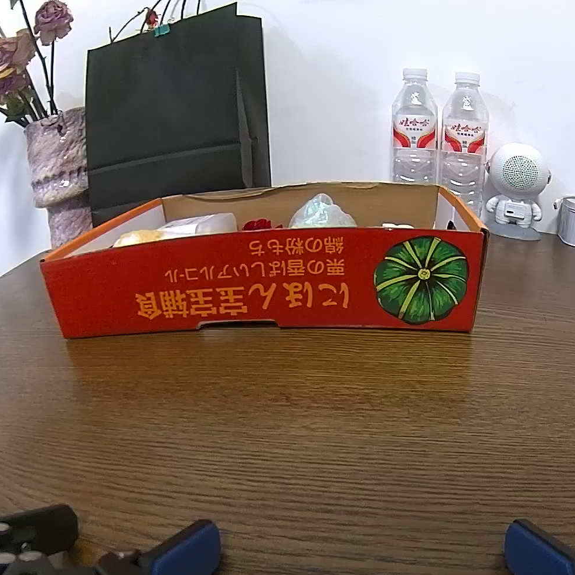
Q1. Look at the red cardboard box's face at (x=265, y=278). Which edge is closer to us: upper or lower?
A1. The upper edge.

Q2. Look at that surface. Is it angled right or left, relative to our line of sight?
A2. Left.

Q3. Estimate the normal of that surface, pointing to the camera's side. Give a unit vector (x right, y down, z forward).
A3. [-0.19, 0.41, -0.89]

